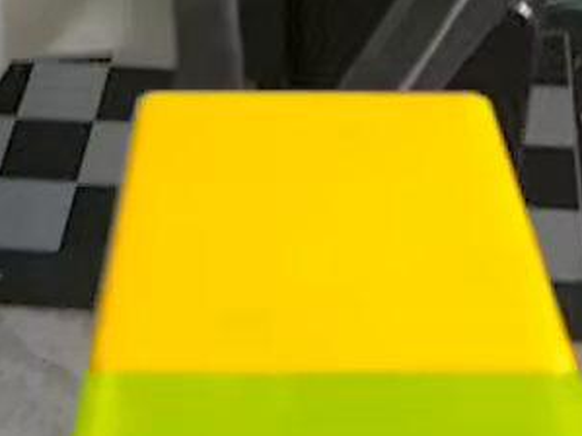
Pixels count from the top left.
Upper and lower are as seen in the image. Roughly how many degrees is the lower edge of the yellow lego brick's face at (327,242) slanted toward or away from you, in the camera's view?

toward me by 59 degrees

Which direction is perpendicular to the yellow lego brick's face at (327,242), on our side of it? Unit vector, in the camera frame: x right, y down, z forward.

x=-0.01, y=-0.87, z=-0.50

